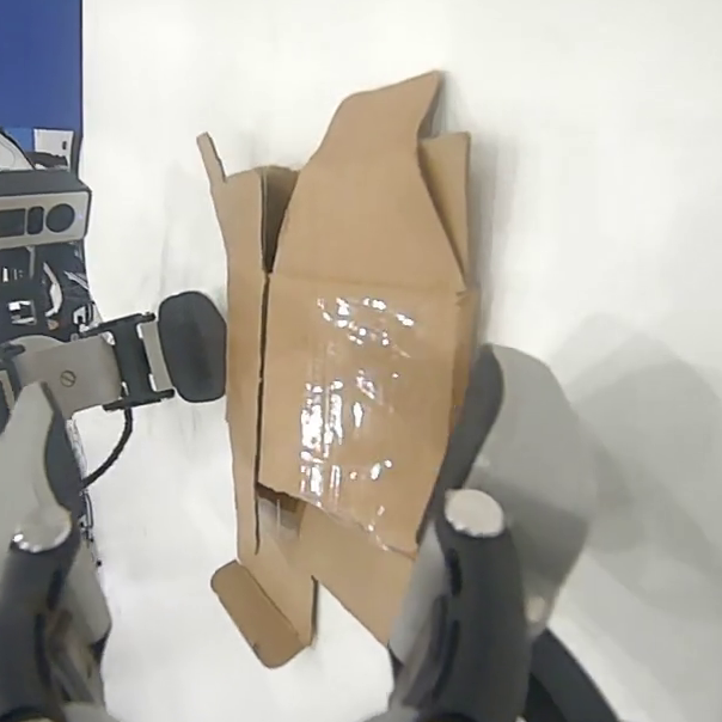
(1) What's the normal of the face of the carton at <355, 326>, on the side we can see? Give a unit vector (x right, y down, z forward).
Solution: x=-0.72, y=0.06, z=-0.69
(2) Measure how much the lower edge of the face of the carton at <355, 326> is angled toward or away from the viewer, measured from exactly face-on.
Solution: Away by 2 deg.
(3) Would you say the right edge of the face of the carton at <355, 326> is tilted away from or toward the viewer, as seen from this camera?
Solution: Toward.
